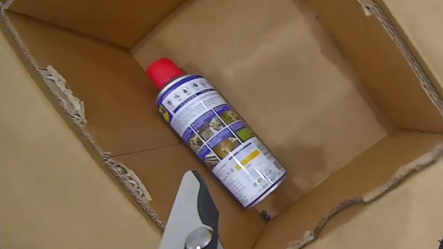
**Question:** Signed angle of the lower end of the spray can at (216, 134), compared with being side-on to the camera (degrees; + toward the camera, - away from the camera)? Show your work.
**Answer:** Ends: lower (269, 194); upper (153, 62)
Axis, upper to lower (right, down, forward): x=0.61, y=0.76, z=-0.24
Result: 14

